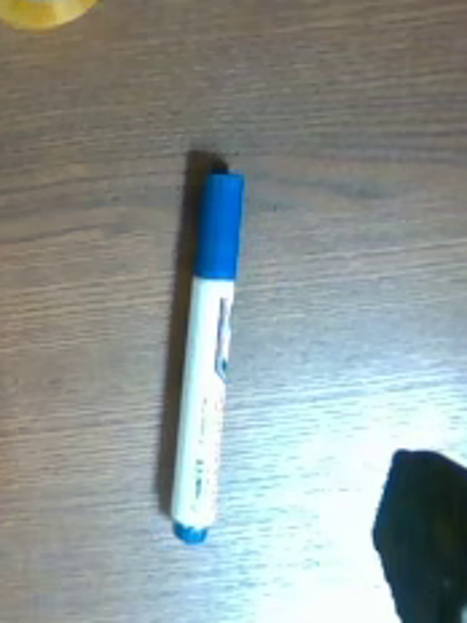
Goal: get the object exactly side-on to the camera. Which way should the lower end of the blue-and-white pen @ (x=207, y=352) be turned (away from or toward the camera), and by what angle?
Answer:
turn it toward the camera by 17°
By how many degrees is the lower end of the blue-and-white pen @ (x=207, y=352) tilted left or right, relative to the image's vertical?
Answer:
left by 5°
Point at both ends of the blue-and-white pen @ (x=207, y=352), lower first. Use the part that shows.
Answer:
(x=188, y=543) and (x=224, y=172)
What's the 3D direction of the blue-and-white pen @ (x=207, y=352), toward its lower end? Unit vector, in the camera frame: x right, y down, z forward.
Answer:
(-0.11, 0.96, 0.24)
